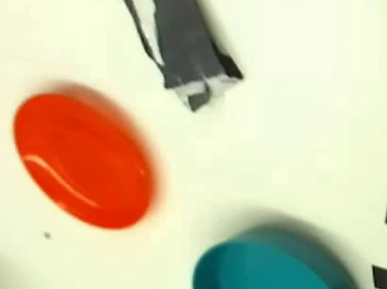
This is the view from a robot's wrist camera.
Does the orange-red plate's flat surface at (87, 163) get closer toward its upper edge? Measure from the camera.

yes

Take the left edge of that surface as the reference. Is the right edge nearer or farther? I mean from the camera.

nearer

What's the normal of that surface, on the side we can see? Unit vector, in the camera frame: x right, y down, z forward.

[-0.59, 0.29, -0.75]

